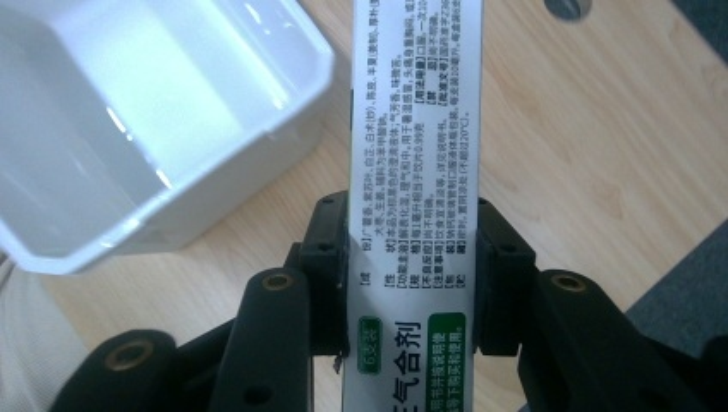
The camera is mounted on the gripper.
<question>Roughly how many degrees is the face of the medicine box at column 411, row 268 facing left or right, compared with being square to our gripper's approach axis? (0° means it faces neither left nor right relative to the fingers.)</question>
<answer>2° left</answer>
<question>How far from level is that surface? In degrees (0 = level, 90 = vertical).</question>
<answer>8°</answer>
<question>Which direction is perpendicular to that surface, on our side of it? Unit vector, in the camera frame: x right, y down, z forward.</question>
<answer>(-0.02, -0.05, -1.00)</answer>
